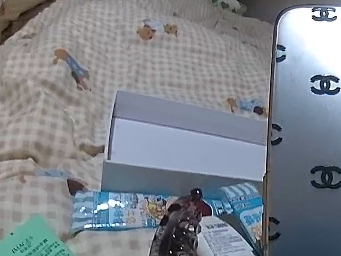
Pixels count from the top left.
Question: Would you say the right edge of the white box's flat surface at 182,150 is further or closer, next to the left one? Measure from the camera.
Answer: further

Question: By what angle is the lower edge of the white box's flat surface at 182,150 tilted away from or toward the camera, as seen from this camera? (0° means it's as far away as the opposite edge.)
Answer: toward by 61°

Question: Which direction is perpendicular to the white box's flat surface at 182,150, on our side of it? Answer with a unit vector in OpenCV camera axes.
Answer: [0.26, -0.87, -0.42]

